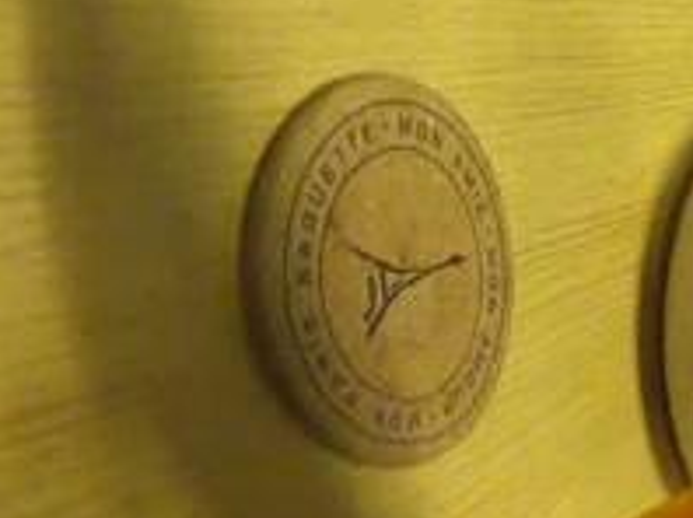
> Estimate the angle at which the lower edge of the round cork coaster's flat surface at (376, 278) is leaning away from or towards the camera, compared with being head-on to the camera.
away by 2 deg
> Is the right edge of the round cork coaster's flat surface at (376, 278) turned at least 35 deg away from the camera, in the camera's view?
yes
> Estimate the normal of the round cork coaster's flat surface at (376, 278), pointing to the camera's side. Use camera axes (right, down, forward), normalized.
[0.76, 0.02, -0.65]
